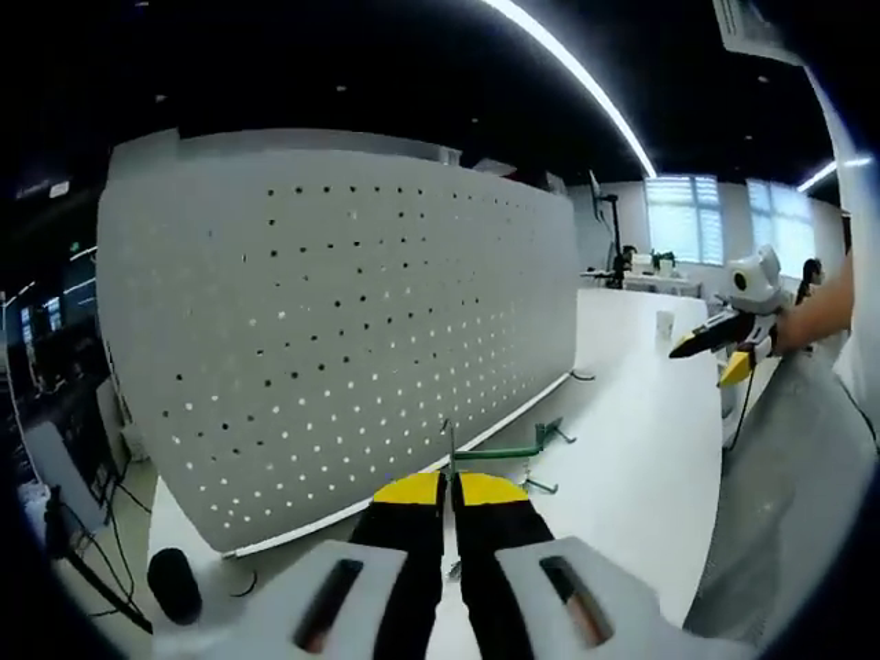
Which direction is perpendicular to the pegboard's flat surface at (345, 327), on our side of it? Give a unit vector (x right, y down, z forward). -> x=0.65, y=0.13, z=-0.75
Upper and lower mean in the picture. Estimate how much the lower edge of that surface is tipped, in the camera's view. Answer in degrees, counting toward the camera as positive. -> -8
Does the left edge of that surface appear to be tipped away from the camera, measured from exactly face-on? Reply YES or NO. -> NO
